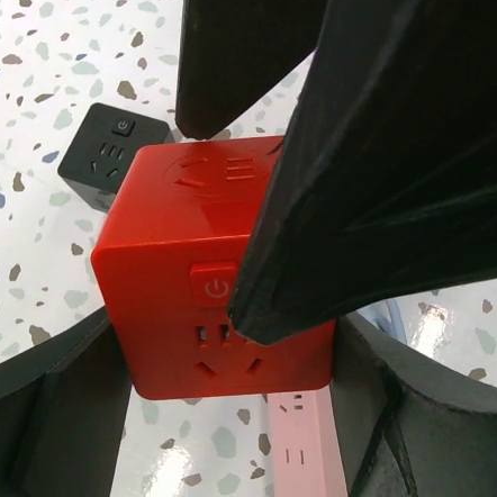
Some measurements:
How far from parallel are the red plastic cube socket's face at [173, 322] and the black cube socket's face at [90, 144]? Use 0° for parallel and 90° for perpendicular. 52°
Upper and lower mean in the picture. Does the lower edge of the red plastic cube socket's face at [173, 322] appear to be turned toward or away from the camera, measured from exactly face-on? away
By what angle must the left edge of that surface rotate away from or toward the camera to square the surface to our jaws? turn it 2° away from the camera
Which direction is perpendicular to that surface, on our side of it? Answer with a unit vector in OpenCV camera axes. x=0.03, y=0.59, z=-0.81
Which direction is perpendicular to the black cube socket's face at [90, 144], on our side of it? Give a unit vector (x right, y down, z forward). x=-0.05, y=-0.27, z=-0.96
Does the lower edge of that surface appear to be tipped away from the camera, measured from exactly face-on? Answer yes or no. no
